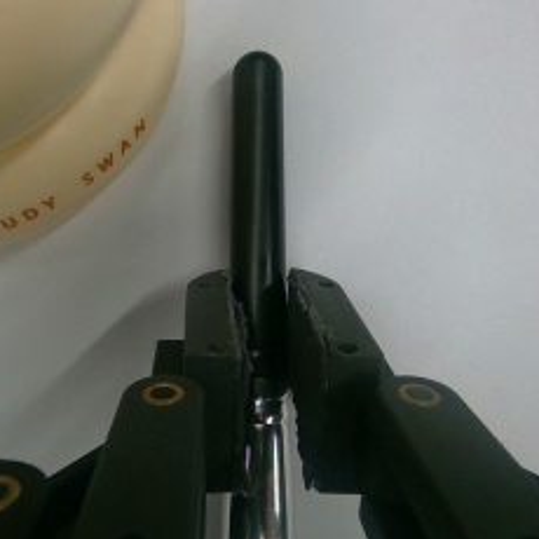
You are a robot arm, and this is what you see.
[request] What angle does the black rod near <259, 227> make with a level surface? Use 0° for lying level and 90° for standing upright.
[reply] 1 degree.
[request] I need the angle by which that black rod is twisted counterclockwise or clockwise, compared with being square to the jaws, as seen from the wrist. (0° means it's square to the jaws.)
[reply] 2 degrees counterclockwise.
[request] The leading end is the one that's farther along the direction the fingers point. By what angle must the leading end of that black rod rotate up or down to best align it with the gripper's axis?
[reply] Turn it 63 degrees down.
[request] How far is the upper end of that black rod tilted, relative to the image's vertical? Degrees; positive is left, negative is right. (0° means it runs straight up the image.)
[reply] 2
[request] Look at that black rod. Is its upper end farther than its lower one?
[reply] Yes.
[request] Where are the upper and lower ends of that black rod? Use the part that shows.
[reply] <252, 52> and <265, 392>
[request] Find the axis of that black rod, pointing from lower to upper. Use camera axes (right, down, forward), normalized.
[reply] [-0.04, -0.98, 0.19]
